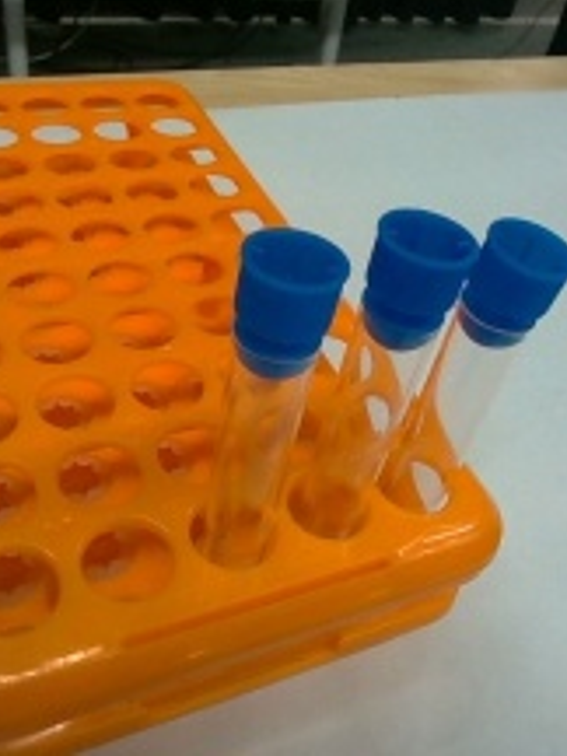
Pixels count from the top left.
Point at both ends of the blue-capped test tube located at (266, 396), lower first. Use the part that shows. (227, 566) and (303, 231)
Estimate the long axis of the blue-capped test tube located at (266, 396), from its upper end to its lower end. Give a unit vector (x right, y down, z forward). x=-0.17, y=0.68, z=0.71
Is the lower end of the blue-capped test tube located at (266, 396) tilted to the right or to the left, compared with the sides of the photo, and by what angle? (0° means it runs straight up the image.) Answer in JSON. {"direction": "left", "degrees": 13}
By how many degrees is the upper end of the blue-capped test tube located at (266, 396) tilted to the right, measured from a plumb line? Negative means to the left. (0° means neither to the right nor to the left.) 1
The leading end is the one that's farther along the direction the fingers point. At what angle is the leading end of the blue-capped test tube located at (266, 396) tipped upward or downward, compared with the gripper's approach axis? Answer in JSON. {"direction": "down", "degrees": 64}
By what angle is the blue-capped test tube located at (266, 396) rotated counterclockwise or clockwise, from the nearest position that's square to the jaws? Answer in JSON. {"direction": "CW", "degrees": 10}
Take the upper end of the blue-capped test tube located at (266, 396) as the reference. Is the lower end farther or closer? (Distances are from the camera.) Farther.
